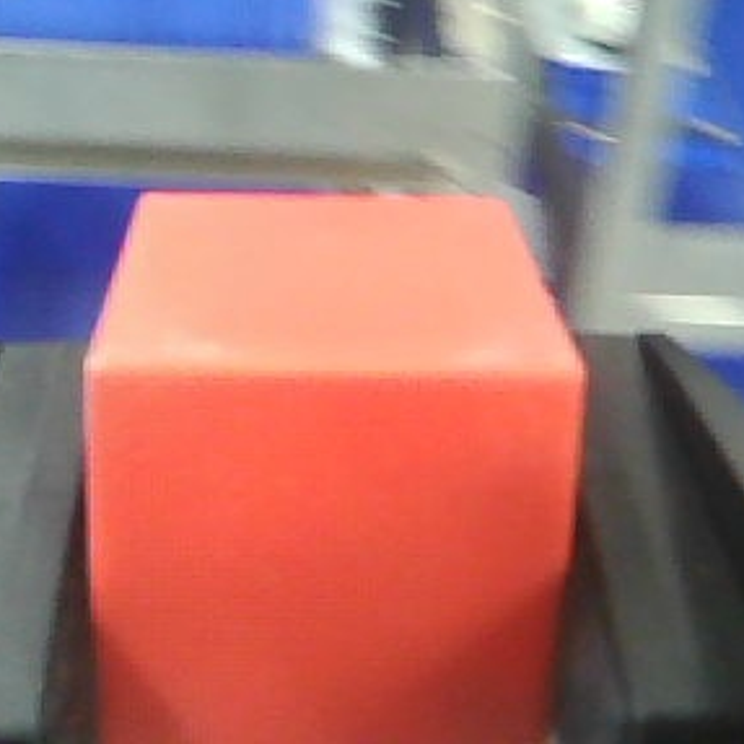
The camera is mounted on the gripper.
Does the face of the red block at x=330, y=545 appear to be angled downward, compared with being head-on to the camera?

Yes.

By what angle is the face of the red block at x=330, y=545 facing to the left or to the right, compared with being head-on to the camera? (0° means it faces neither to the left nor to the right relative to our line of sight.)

To the right by 6 degrees.

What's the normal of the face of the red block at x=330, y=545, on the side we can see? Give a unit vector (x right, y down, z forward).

(0.11, 0.55, -0.83)

